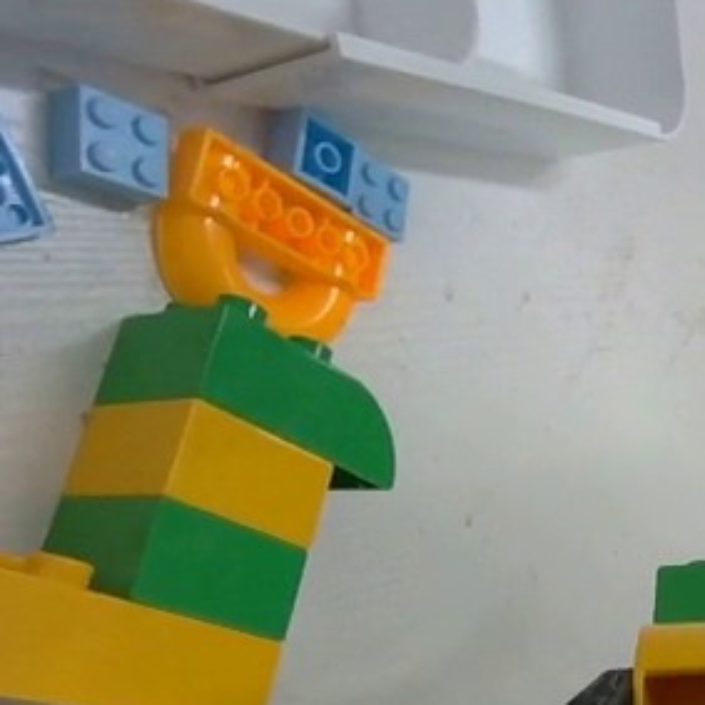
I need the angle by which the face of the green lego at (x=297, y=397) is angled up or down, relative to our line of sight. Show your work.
Normal (right, down, forward): [0.65, -0.09, -0.75]
Result: 5° up
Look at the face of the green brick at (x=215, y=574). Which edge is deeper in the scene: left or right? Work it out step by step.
Normal (right, down, forward): [0.65, -0.10, -0.75]
Result: Right
